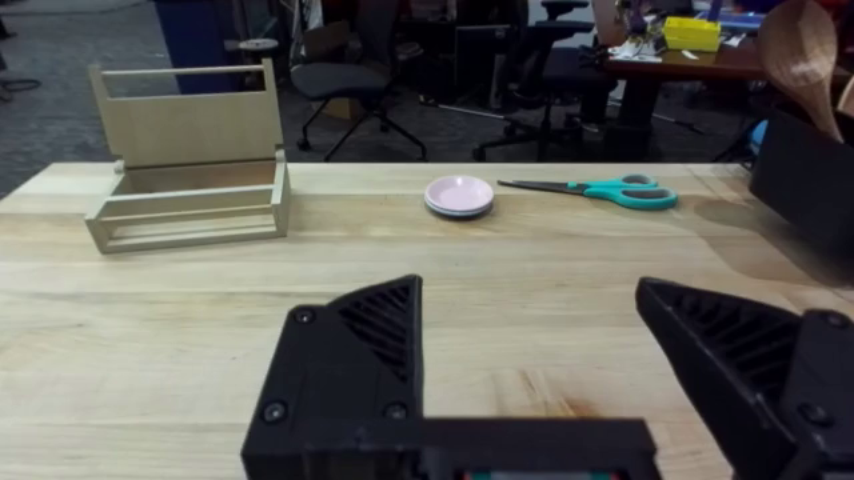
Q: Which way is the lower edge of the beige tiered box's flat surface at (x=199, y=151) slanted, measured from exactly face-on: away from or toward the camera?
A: away
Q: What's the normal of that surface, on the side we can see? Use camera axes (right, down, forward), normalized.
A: (0.17, 0.42, -0.89)
